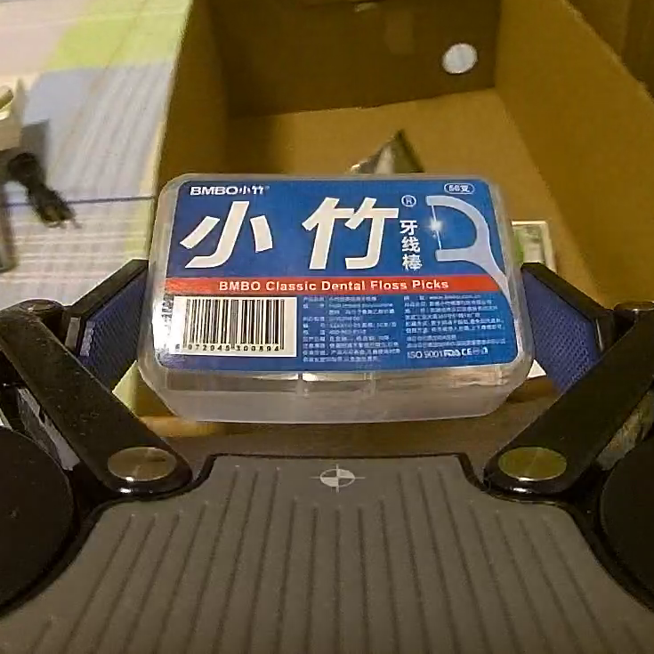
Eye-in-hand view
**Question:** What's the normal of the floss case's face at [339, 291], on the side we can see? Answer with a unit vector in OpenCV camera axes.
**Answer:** x=0.02, y=-0.38, z=-0.92

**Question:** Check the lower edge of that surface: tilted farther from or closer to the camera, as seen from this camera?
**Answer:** Closer.

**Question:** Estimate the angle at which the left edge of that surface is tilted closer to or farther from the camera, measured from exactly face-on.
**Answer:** Closer by 2°.

